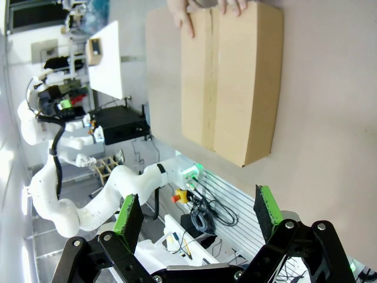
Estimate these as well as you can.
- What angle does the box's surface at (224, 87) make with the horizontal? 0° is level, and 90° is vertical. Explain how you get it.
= Normal (right, down, forward): x=-0.82, y=0.23, z=-0.53
Up: x=-0.80, y=0.24, z=-0.55
Result: 2 deg
